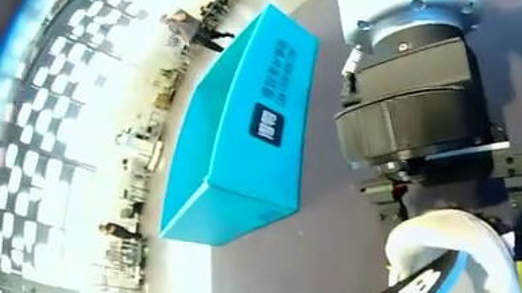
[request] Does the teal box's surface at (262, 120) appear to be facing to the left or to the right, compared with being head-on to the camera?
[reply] right
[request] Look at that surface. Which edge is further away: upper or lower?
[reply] upper
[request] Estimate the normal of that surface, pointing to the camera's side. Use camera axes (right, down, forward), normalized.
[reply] (0.54, -0.37, -0.75)
